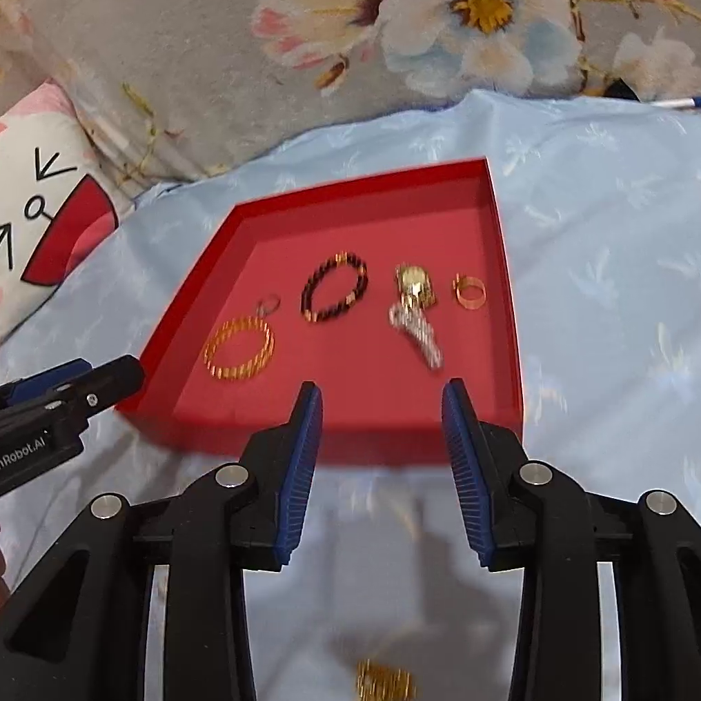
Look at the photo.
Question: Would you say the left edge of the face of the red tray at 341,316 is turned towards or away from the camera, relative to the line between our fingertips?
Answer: Away

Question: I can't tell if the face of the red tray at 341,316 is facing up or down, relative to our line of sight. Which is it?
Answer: Up

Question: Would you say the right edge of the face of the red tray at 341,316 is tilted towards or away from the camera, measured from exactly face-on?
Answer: Towards

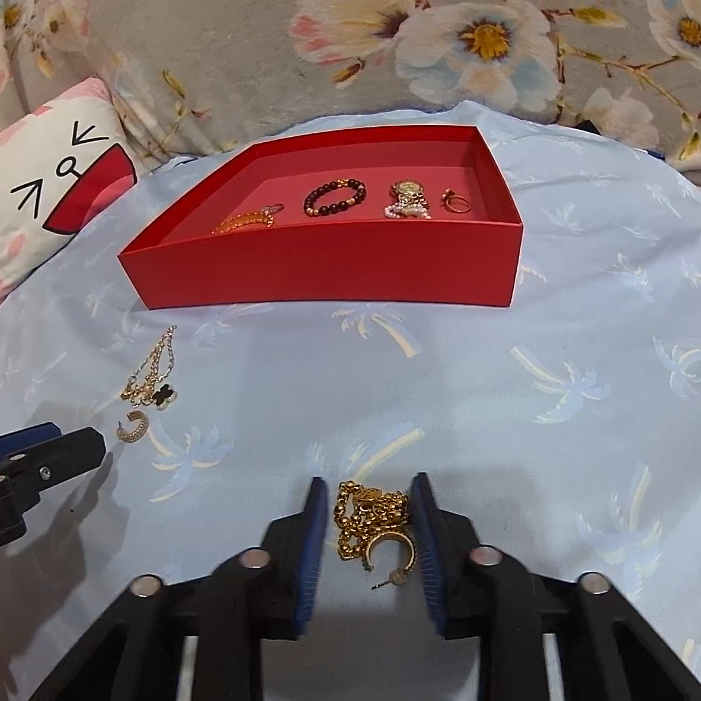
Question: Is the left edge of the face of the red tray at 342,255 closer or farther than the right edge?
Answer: Farther

